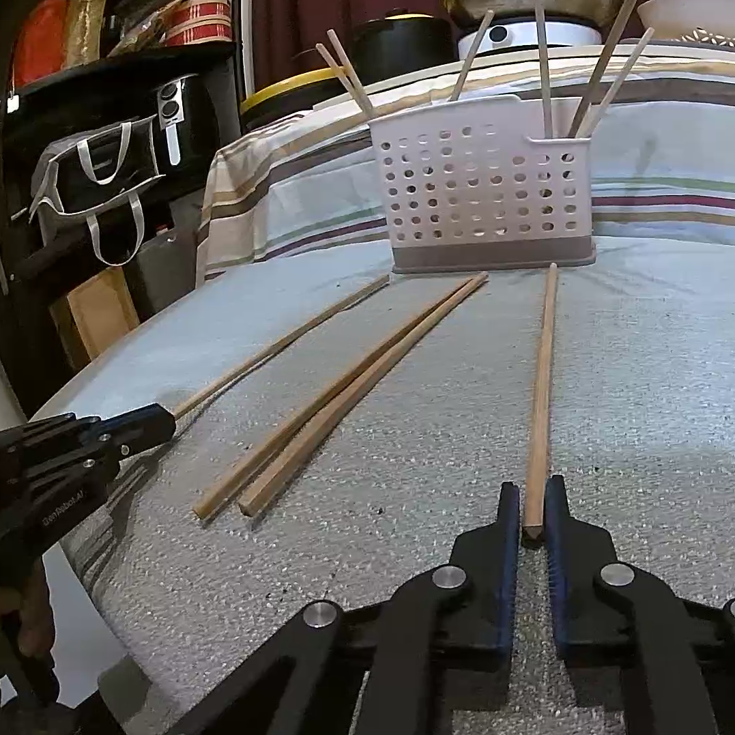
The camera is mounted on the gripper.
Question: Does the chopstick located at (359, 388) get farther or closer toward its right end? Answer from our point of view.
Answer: Farther

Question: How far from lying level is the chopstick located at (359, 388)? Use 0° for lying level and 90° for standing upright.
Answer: 1 deg

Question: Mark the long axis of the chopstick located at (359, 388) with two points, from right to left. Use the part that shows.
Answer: (486, 273) and (243, 513)

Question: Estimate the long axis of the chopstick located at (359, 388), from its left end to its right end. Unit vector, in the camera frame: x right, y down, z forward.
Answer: (0.57, -0.51, 0.65)

